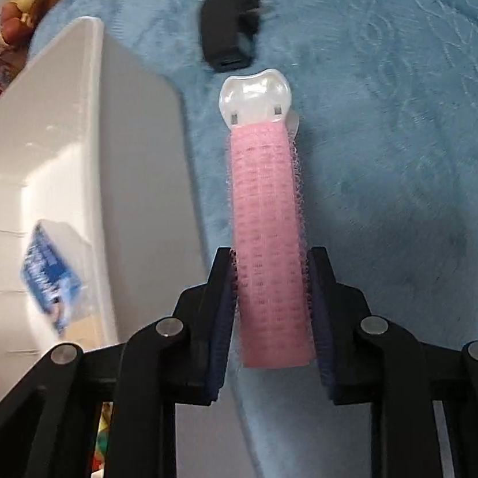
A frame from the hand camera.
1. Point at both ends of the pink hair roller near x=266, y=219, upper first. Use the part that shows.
x=257, y=69 and x=276, y=369
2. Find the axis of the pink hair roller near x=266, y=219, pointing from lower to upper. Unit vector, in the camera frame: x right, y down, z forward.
x=-0.03, y=-0.95, z=0.32
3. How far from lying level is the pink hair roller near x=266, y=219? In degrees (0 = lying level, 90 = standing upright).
12 deg
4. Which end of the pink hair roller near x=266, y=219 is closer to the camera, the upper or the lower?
the lower end
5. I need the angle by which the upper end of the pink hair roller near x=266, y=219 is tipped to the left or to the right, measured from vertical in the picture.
to the left by 4 deg
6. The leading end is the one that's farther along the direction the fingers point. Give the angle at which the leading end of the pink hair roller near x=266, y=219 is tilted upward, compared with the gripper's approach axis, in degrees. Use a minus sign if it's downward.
45
